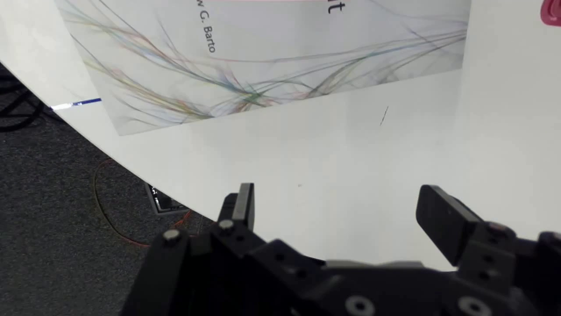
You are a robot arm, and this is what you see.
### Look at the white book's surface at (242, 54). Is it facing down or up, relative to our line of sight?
Down.

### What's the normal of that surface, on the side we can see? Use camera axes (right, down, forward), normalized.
(0.13, 0.49, -0.86)

